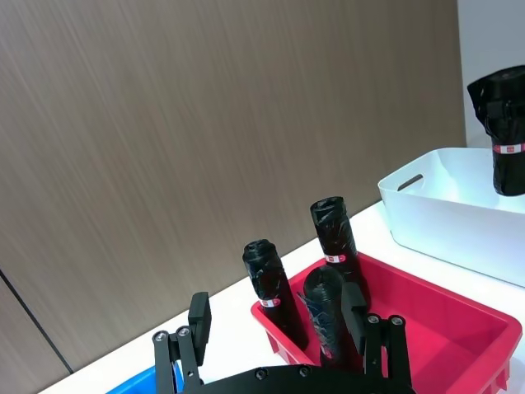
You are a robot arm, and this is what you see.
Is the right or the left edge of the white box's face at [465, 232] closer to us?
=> right
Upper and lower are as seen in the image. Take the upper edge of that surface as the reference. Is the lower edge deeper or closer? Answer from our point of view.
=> deeper
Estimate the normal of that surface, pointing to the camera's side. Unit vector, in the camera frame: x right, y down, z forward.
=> (-0.80, 0.50, -0.34)
